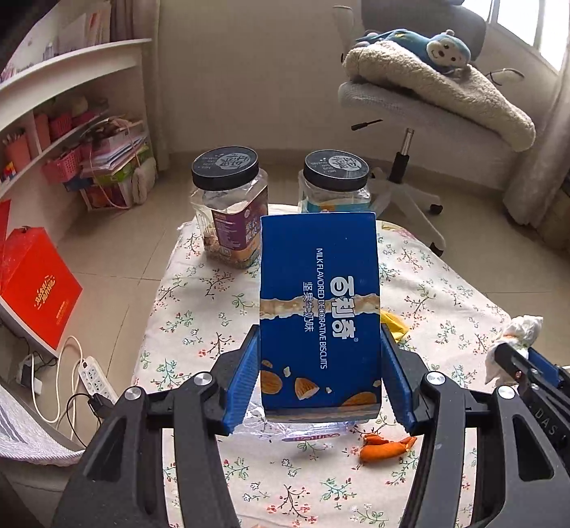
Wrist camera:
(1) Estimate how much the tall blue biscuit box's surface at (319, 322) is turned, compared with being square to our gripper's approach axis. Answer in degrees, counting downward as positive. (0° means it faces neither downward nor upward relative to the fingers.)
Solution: -26
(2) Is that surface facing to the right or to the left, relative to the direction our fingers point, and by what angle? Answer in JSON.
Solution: {"direction": "left", "degrees": 2}
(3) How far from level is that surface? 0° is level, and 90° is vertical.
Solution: 32°
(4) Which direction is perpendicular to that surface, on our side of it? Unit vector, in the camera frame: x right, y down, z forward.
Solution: (-0.15, -0.20, -0.97)
